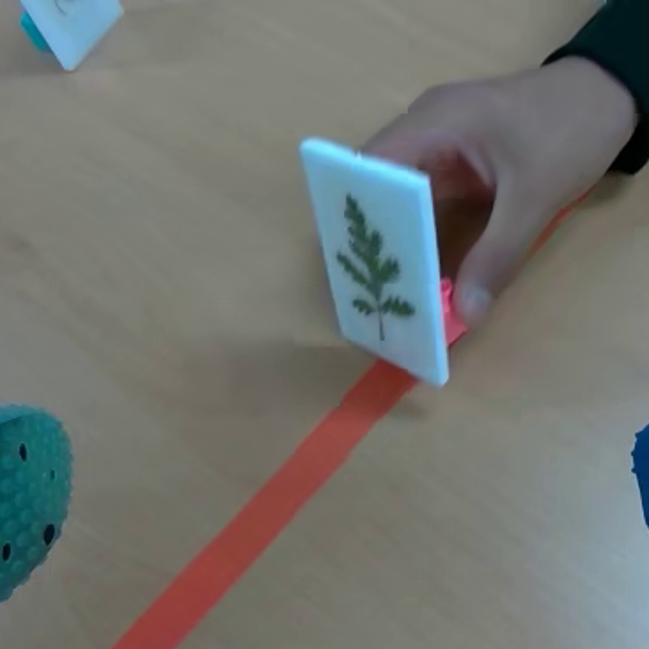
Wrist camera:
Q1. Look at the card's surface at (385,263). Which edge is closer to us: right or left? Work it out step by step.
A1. Normal (right, down, forward): x=-0.64, y=0.57, z=-0.52
Result: the right edge

